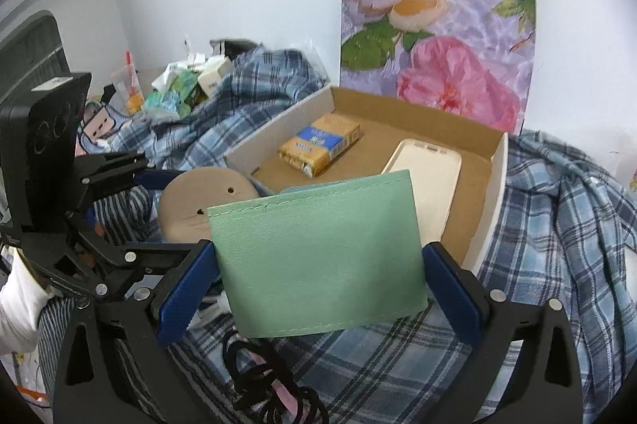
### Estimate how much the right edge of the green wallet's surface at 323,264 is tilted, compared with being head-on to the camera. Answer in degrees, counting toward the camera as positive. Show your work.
Normal (right, down, forward): (-0.06, 0.06, -1.00)
Result: 2

